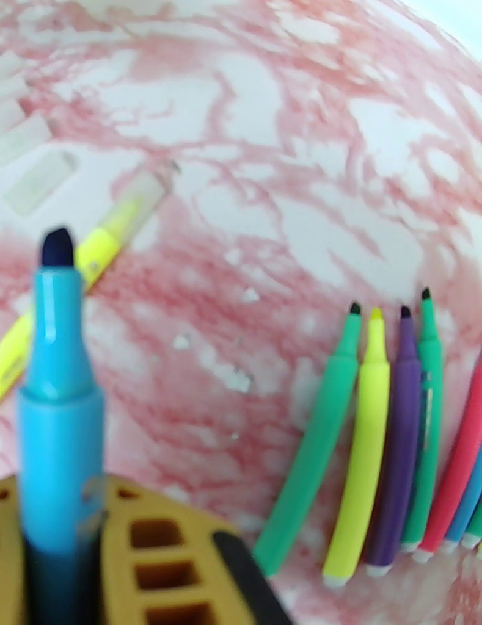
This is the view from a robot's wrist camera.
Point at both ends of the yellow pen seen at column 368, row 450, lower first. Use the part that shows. column 333, row 587 and column 375, row 308
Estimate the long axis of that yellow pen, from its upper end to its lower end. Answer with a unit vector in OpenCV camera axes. x=-0.06, y=0.95, z=-0.30
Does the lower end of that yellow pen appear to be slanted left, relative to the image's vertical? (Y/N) Y
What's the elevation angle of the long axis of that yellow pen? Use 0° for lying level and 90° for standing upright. 2°
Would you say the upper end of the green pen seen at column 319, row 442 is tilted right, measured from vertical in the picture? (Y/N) Y
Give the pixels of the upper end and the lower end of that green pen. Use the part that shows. column 356, row 302 and column 257, row 572
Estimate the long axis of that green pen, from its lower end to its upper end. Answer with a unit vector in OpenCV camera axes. x=0.29, y=-0.91, z=0.30
